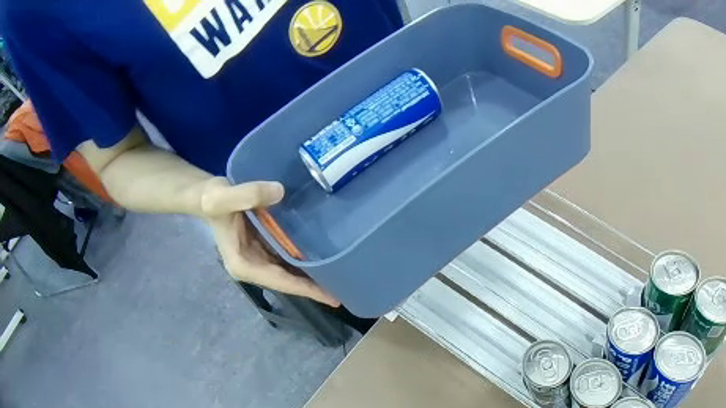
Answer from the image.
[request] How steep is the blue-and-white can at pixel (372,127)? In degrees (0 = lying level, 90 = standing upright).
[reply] 0°
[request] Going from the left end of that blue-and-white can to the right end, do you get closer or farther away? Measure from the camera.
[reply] Farther away
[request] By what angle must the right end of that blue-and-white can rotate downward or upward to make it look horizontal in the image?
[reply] Turn it 37° down
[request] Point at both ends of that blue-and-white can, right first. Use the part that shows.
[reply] (434,83) and (312,174)
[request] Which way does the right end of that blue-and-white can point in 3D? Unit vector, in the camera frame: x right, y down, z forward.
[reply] x=0.77, y=-0.63, z=0.10
